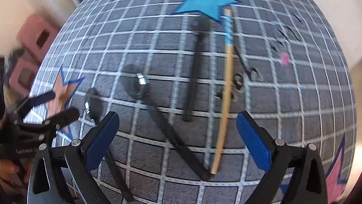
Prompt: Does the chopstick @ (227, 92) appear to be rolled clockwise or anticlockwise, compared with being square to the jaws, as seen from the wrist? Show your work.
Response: Ends: upper (227, 8); lower (213, 174)
Axis, lower to upper (right, down, forward): [0.20, -0.95, 0.23]
Fingers: [-0.03, -0.45, 0.89]
Result: clockwise

